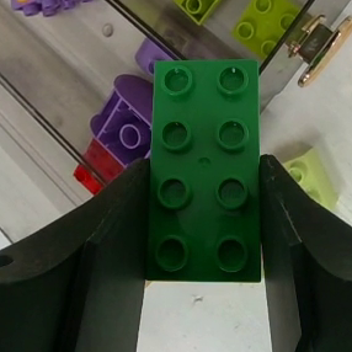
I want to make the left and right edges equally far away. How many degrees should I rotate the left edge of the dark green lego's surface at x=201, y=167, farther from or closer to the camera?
Turn it closer to the camera by 4°.

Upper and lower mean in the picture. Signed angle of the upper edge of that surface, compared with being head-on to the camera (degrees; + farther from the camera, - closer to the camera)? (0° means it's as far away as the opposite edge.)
6

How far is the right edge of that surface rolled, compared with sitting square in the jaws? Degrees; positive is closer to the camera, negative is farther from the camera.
1

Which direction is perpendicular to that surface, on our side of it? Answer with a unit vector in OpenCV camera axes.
[-0.12, -0.08, -0.99]

